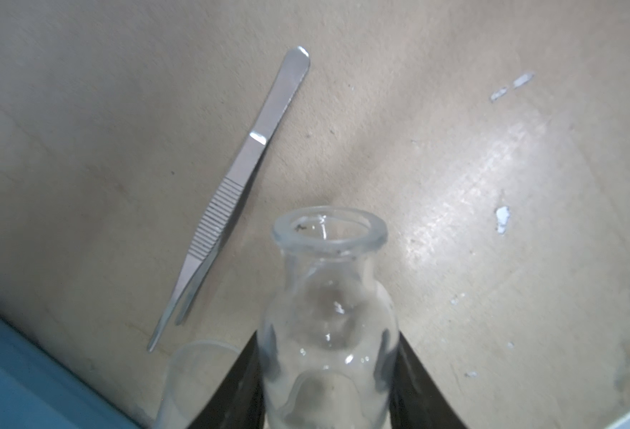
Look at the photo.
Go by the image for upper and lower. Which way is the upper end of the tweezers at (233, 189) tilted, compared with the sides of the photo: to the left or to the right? To the right
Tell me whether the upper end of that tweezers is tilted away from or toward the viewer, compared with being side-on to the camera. Toward the viewer
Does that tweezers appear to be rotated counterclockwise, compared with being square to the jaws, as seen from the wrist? No
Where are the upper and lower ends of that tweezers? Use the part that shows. (303, 48) and (153, 353)
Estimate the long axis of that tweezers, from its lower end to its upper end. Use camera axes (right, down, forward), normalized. [0.49, -0.86, -0.17]
